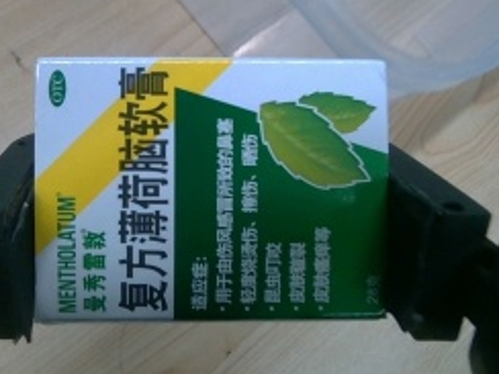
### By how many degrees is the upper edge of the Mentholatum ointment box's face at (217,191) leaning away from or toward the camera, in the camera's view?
Toward by 7 degrees.

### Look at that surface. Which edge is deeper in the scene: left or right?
Right.

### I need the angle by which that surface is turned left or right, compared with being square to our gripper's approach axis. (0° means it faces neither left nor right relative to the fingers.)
0 degrees.

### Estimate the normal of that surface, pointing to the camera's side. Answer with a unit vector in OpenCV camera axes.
(0.21, 0.10, -0.97)

